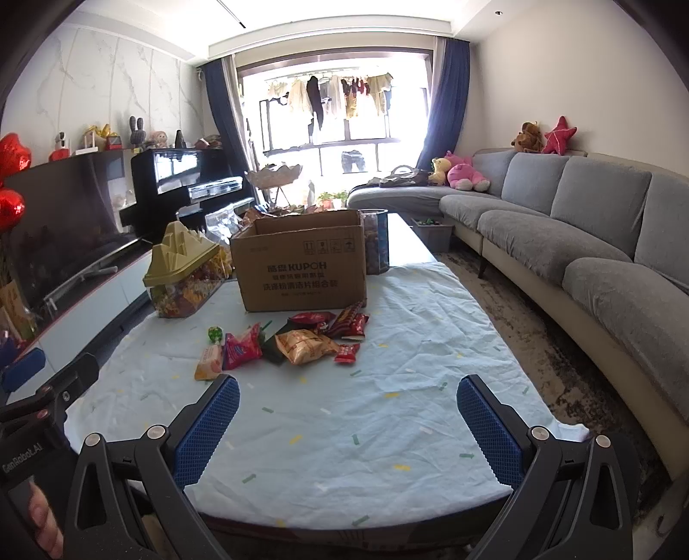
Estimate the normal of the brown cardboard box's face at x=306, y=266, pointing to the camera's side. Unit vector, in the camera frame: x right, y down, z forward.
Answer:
[-0.05, 0.45, -0.89]
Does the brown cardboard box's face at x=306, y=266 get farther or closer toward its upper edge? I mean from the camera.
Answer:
Closer
